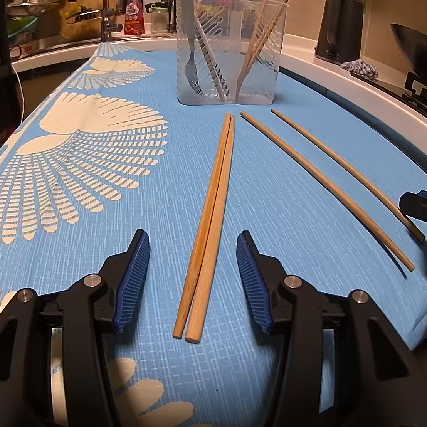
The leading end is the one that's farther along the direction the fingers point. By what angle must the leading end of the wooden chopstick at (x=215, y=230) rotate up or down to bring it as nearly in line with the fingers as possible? turn it 21 deg down
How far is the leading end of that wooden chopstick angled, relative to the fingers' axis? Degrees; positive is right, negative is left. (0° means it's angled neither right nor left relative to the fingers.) 13
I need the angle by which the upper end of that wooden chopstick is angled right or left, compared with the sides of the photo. 11 deg right
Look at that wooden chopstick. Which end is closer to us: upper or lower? lower
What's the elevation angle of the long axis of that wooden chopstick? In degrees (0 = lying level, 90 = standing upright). 0 deg
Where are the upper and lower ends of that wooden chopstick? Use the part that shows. (x=233, y=116) and (x=191, y=342)
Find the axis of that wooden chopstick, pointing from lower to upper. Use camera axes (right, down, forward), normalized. x=0.14, y=-0.70, z=0.70
